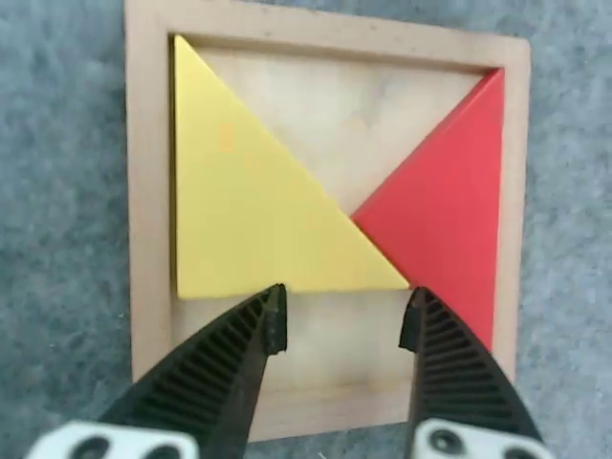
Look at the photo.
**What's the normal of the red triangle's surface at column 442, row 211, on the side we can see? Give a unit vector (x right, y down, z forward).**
x=0.22, y=0.08, z=-0.97

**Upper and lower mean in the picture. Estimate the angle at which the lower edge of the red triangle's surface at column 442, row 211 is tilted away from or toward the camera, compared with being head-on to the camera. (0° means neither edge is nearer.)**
Away from the camera by 3°.

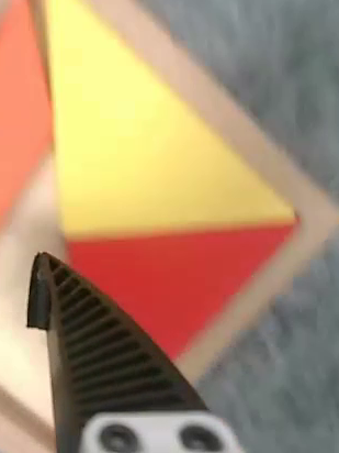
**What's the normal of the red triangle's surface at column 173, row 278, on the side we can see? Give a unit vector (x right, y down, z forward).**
x=0.35, y=0.23, z=-0.91

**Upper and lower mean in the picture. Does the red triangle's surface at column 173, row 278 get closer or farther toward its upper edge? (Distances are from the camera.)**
Closer.

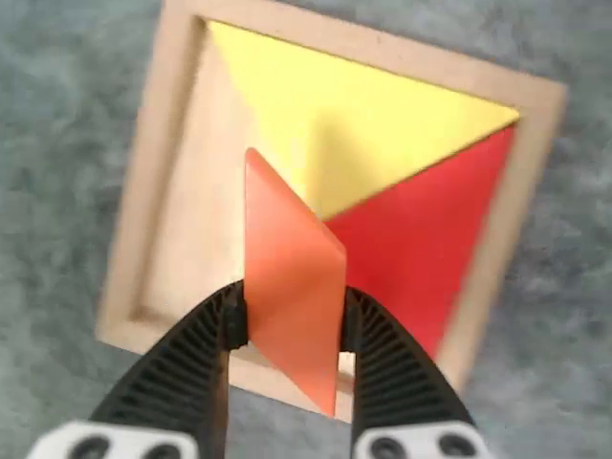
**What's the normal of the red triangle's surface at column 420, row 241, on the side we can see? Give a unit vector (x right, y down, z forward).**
x=-0.15, y=0.13, z=-0.98

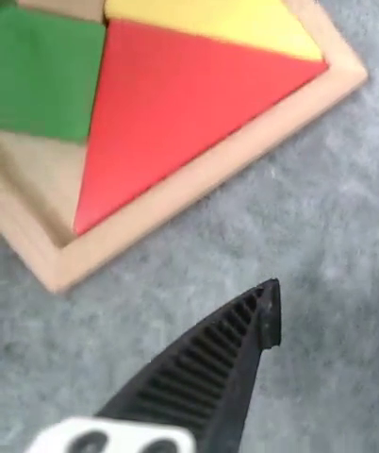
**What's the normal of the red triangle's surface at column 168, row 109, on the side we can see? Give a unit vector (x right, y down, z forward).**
x=-0.12, y=-0.03, z=-0.99

